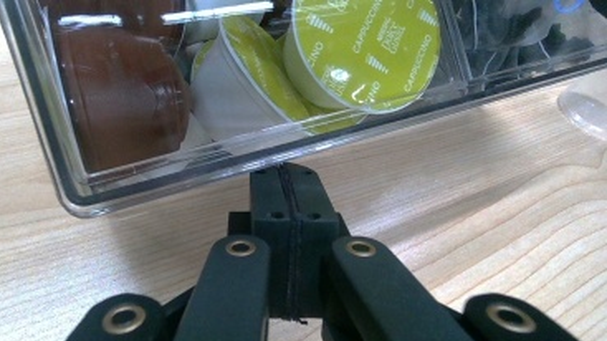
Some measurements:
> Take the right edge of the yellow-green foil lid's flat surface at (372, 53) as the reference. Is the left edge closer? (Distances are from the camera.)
Yes.
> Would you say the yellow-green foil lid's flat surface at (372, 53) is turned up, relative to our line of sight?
Yes.
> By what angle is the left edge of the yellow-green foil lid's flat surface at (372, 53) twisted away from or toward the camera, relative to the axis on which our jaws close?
Toward the camera by 18°.
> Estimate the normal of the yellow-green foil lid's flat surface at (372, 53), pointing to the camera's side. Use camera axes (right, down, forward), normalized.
x=0.44, y=-0.11, z=-0.89
